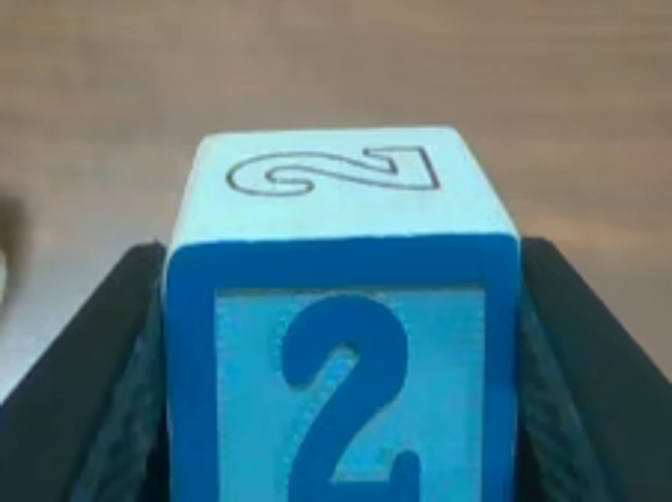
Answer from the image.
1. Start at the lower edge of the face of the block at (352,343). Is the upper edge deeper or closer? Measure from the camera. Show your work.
Normal (right, down, forward): (0.08, 0.28, -0.96)
Result: Closer.
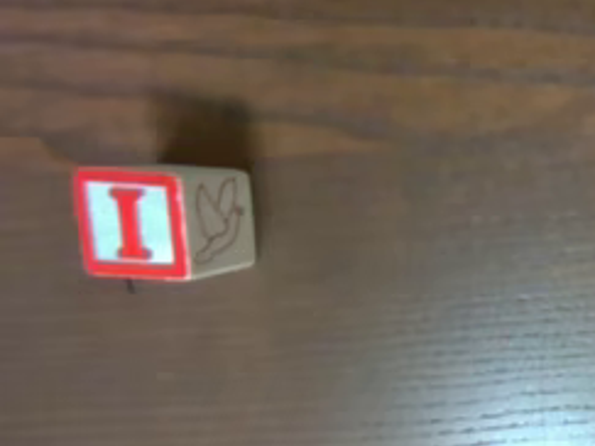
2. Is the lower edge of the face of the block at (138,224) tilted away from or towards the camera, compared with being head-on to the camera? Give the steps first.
Normal (right, down, forward): (-0.53, 0.11, -0.84)
Result: Away.
